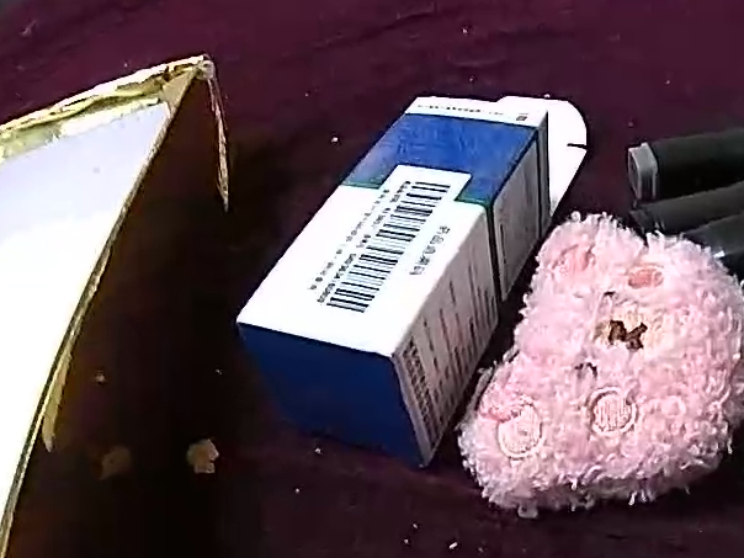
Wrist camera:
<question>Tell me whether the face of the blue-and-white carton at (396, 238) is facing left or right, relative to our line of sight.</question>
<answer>Left</answer>
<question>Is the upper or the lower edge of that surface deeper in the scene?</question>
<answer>The upper edge</answer>
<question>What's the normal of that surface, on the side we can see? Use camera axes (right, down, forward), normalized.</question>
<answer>x=-0.24, y=-0.71, z=-0.66</answer>
